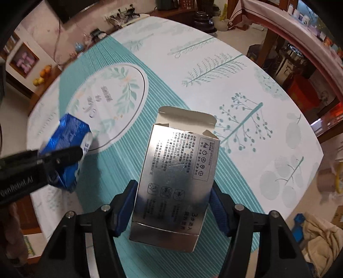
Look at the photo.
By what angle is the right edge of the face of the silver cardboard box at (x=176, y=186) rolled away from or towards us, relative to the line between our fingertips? Towards us by 2 deg.
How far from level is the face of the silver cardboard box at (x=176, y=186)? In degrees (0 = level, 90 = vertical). 7 deg.
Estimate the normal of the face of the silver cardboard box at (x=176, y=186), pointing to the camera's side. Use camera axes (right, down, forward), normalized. (-0.03, -0.25, -0.97)
